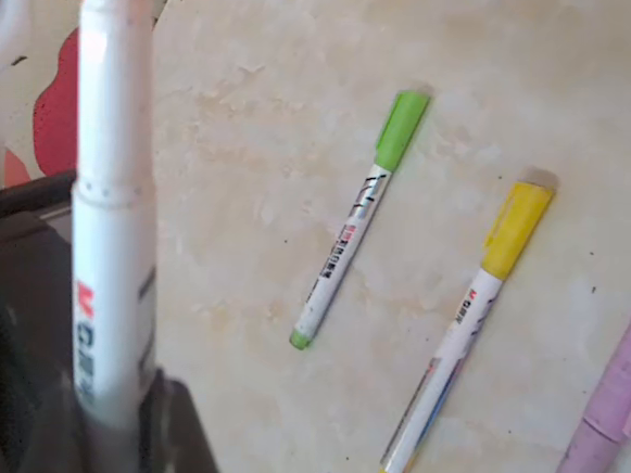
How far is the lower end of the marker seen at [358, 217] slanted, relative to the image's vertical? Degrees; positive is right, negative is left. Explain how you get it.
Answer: Ends: lower [297, 348]; upper [418, 90]
Result: -25
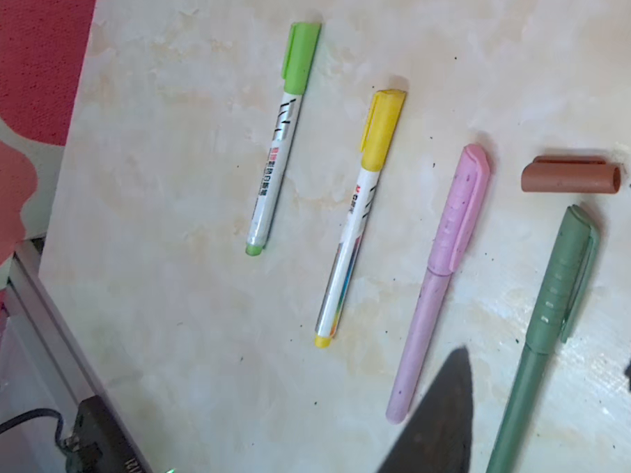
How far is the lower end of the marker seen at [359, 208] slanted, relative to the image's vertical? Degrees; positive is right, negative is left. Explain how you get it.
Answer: Ends: lower [322, 347]; upper [391, 88]
Result: -15
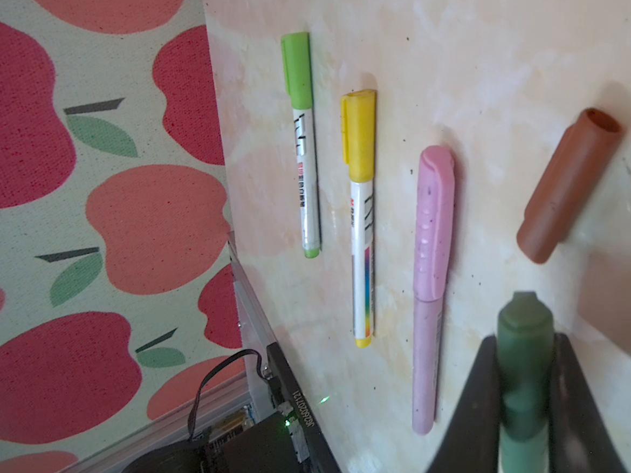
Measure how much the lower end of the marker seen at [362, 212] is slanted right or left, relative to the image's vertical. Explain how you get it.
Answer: Ends: lower [365, 347]; upper [359, 89]
Result: right by 1 deg
